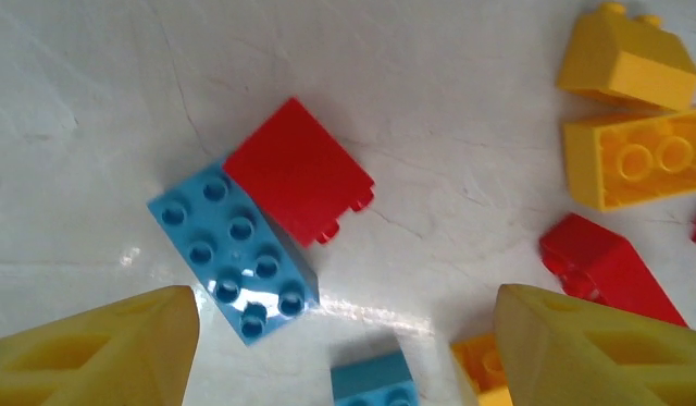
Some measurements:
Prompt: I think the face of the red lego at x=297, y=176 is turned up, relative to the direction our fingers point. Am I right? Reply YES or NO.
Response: YES

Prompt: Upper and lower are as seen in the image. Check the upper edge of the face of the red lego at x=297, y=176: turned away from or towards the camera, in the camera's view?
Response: towards the camera

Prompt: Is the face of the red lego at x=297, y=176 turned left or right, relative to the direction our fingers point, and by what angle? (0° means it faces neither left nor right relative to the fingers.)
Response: right by 5°

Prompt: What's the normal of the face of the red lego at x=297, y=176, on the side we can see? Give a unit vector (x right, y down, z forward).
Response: (0.10, 0.28, -0.95)

